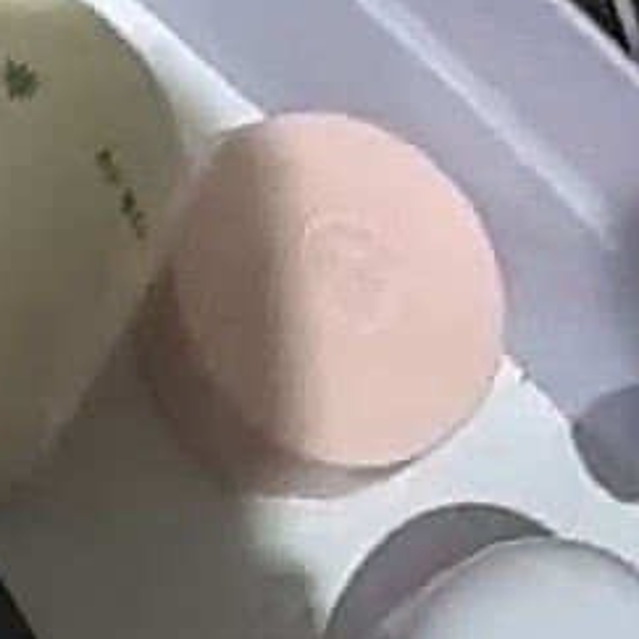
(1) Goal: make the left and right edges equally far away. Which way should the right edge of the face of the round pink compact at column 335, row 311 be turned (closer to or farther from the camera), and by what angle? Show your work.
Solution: Normal (right, down, forward): (0.43, -0.33, -0.84)
Result: turn it 28 degrees closer to the camera
